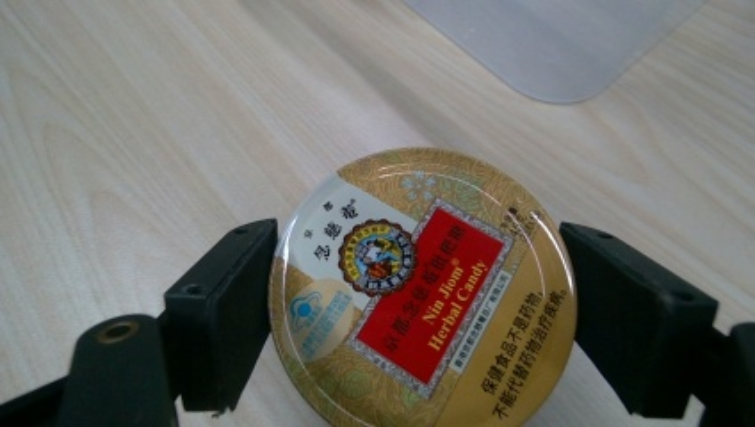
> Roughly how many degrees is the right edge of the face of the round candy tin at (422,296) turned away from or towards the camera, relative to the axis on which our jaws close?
towards by 1°
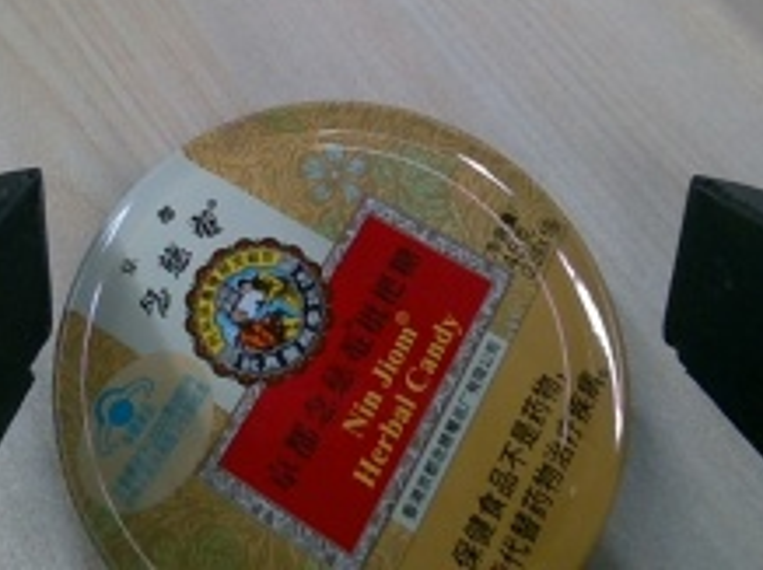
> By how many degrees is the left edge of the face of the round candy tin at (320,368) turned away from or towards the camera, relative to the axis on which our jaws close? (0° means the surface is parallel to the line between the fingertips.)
away by 2°
